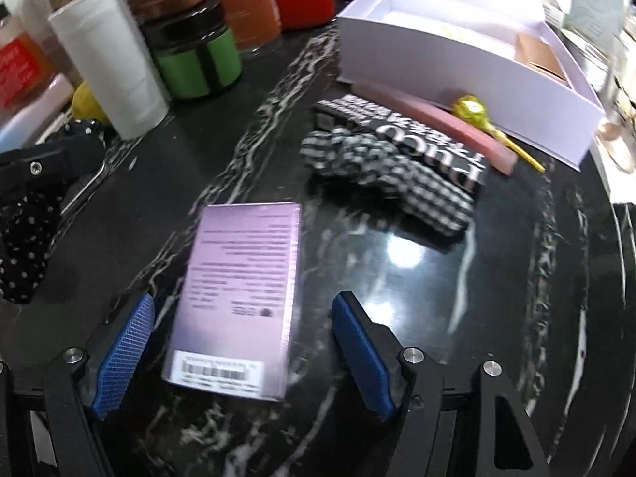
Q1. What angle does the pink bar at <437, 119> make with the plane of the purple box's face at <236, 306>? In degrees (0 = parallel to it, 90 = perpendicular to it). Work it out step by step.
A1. Ends: right <515, 165>; left <353, 83>
Axis, left to right (right, down, forward): x=0.74, y=0.56, z=-0.36
Other normal: x=-0.02, y=-0.48, z=-0.87
Result: 1 deg

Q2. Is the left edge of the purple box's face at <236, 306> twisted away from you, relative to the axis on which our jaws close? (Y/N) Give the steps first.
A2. Normal (right, down, forward): x=-0.02, y=-0.48, z=-0.87
Line between the fingertips: x=0.97, y=-0.01, z=0.25
Result: Y

